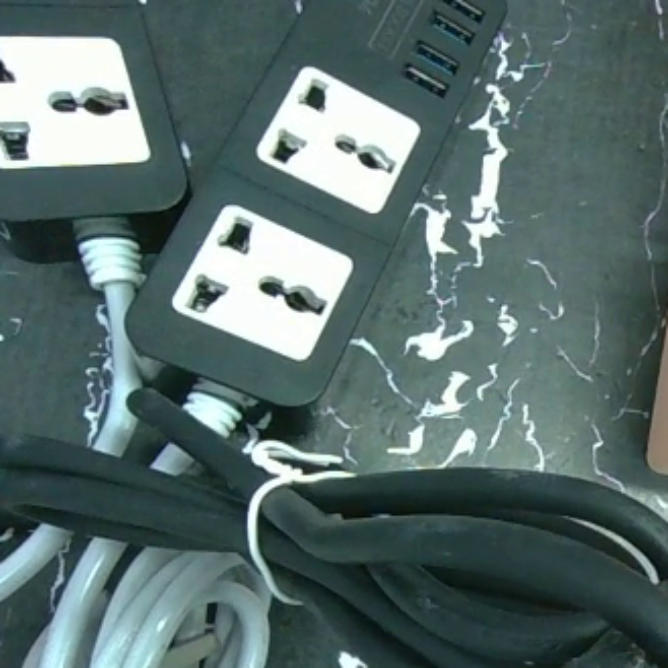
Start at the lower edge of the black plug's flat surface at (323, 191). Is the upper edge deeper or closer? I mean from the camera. deeper
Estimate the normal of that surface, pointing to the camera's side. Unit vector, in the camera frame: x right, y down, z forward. (0.08, -0.29, -0.95)
